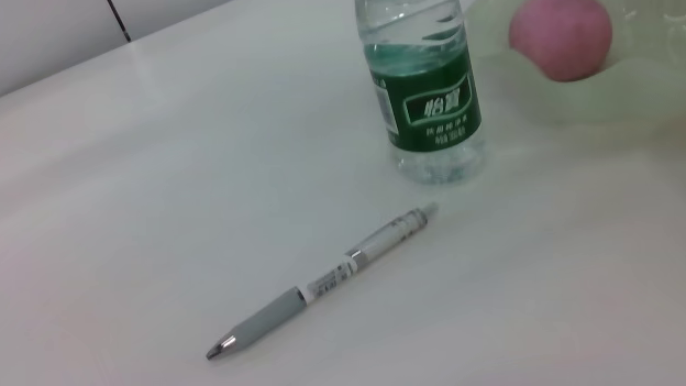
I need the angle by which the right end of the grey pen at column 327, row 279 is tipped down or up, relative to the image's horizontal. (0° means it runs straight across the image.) Up by 34 degrees.
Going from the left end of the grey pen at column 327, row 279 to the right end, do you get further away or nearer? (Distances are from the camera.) Further away.
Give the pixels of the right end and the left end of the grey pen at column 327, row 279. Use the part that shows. column 437, row 204 and column 208, row 360
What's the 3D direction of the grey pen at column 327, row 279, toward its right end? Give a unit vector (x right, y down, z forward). (0.81, -0.50, 0.31)
